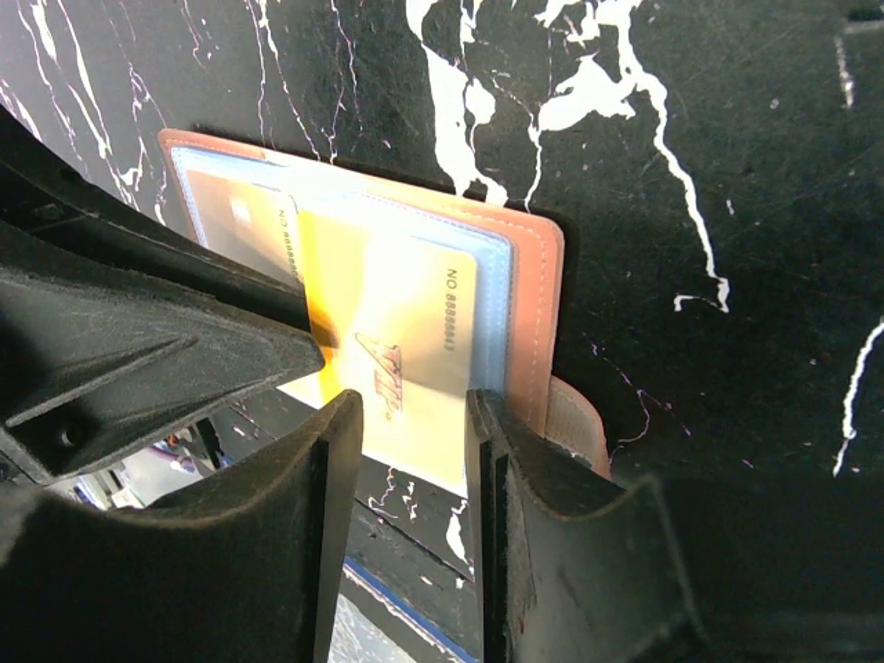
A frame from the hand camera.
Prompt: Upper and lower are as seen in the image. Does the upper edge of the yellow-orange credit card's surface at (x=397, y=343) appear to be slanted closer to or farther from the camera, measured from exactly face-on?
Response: closer

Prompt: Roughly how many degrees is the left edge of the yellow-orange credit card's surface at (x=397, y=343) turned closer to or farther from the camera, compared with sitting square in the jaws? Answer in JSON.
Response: {"direction": "farther", "degrees": 31}

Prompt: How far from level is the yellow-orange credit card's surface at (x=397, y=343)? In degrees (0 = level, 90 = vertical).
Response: 9°

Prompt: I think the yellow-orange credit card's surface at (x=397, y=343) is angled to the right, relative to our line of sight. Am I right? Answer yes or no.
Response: no

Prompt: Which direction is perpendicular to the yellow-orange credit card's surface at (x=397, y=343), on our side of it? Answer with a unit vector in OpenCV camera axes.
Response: (-0.50, 0.48, -0.72)

